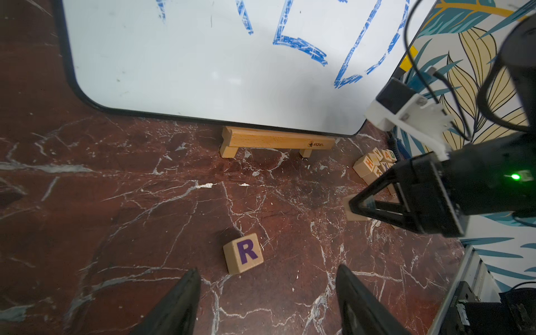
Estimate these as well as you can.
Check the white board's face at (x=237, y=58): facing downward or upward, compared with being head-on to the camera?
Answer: Down.
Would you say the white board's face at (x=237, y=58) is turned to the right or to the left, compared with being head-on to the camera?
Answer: Right.
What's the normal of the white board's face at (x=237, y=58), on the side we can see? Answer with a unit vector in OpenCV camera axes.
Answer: (0.48, 0.59, -0.65)
